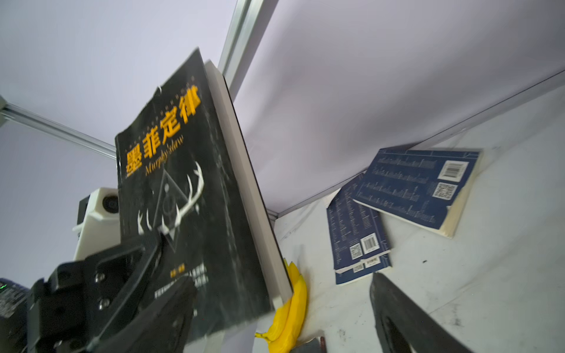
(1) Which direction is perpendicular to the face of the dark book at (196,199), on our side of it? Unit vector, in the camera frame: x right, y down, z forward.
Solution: (-0.50, -0.16, -0.85)
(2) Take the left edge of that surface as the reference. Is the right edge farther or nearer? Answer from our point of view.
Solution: Nearer
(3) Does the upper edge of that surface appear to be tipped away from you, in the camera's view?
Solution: Yes
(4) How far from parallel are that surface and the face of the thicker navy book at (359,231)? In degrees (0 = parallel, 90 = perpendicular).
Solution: 34°
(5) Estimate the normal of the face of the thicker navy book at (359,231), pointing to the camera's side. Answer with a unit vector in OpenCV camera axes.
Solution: (-0.80, -0.43, -0.42)
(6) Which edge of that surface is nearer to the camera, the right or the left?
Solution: Right
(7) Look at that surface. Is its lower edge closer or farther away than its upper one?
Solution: Closer
